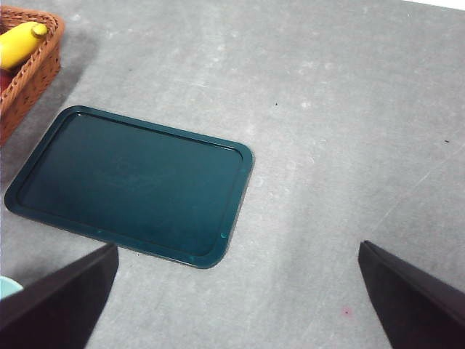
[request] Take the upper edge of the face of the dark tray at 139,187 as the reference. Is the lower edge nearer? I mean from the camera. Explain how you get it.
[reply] Normal (right, down, forward): [-0.02, -0.49, -0.87]
Result: yep
